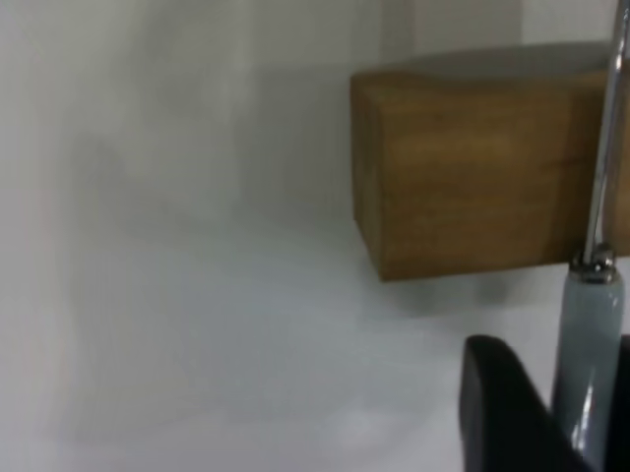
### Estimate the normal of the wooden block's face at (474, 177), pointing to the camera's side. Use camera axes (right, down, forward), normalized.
[0.11, 0.26, -0.96]

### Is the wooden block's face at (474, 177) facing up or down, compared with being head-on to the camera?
down

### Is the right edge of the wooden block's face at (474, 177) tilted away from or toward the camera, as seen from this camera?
away from the camera

